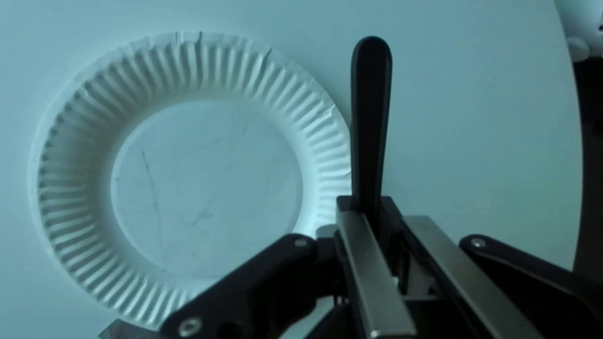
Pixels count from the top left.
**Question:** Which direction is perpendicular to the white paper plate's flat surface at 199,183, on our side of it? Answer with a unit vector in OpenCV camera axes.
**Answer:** [0.21, 0.22, -0.95]

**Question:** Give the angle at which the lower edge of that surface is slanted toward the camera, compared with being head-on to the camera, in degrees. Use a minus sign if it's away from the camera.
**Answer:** -15

